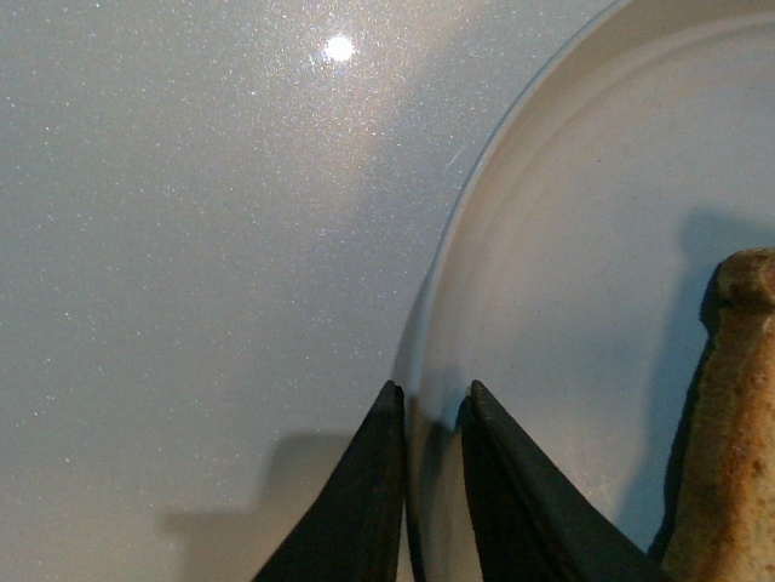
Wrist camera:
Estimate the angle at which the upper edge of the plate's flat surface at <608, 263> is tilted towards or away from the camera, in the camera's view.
6° away from the camera
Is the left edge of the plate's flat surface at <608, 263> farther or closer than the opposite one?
Closer
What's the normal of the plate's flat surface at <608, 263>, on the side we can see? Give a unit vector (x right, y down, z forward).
(0.13, -0.04, -0.99)
